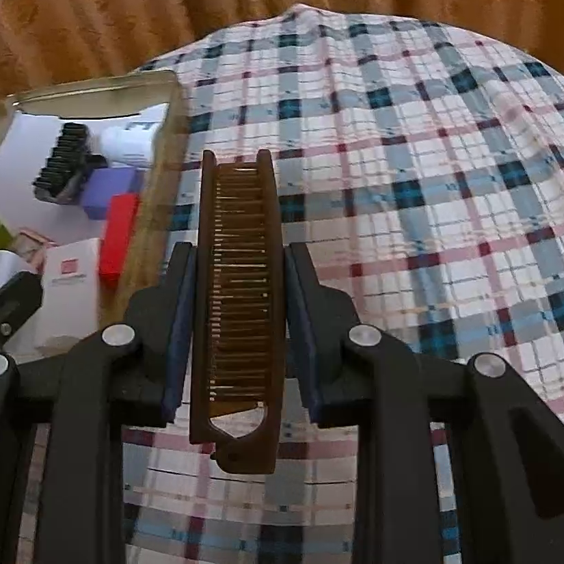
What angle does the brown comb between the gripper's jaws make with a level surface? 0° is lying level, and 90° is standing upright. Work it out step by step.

Ends: lower (234, 473); upper (242, 150)
Axis, upper to lower (right, down, forward): x=0.02, y=0.96, z=-0.28
Up: x=-0.20, y=-0.46, z=-0.86
Result: 12°.

